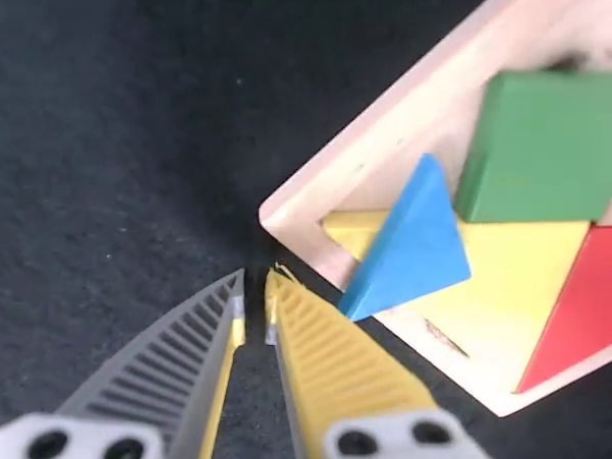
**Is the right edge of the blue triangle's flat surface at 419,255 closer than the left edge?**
No

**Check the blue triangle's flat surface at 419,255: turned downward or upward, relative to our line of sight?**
Down

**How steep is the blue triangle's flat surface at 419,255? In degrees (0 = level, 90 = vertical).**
7°

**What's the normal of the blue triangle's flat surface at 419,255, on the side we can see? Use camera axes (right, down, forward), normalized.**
[0.18, 0.47, -0.86]

